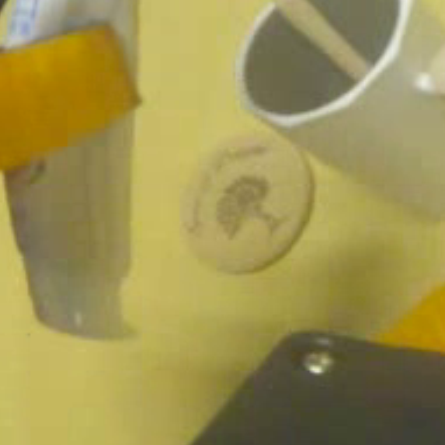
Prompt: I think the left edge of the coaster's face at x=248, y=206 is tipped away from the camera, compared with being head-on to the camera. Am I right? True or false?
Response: true

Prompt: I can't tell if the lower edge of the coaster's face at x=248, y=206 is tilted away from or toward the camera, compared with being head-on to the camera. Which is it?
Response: toward the camera

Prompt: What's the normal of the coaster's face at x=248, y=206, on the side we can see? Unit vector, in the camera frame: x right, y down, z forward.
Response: [-0.71, -0.34, -0.62]

